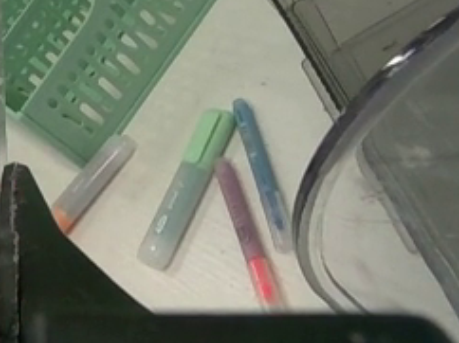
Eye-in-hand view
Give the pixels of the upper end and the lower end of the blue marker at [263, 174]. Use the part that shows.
[239, 99] and [288, 251]

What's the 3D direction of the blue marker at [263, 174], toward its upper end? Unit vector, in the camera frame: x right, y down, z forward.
[-0.21, -0.78, 0.59]

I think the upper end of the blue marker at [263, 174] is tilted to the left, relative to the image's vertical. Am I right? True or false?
true

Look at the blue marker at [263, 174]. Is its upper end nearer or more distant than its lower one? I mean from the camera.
more distant

